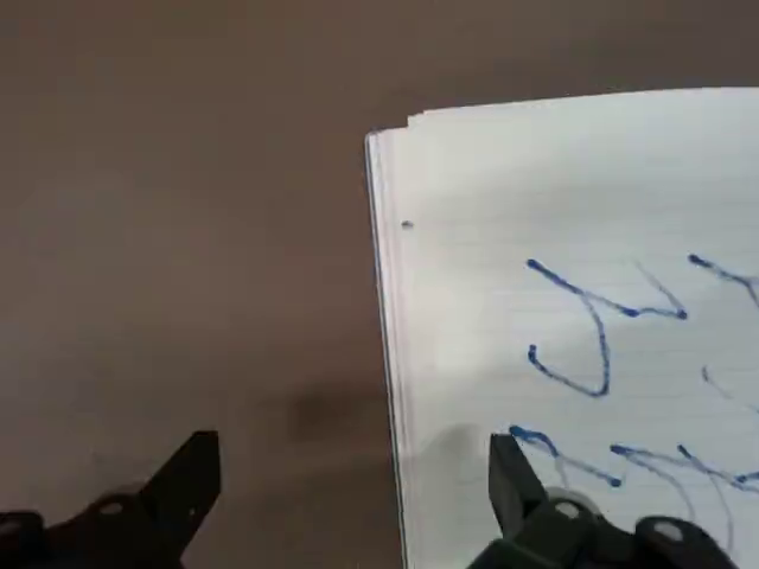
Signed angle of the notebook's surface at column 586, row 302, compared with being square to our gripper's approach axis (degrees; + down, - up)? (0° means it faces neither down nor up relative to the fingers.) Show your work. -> Normal (right, down, forward): (-0.06, 0.09, -0.99)
Fingers: (0.02, -0.11, 0.99)
Result: -1
